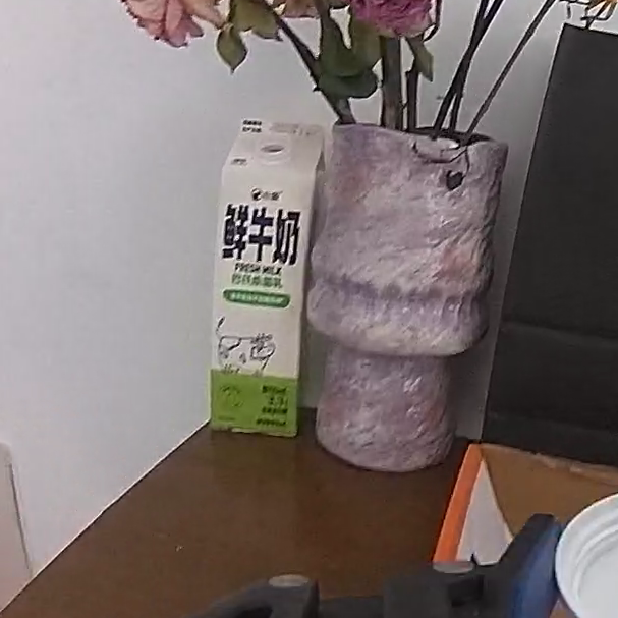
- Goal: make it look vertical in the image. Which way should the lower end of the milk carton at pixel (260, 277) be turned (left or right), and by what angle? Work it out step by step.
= Ends: lower (254, 434); upper (277, 122)
Result: turn it right by 4 degrees
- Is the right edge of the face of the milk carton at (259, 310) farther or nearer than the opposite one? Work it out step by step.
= Normal (right, down, forward): x=-0.14, y=0.25, z=-0.96
Result: nearer
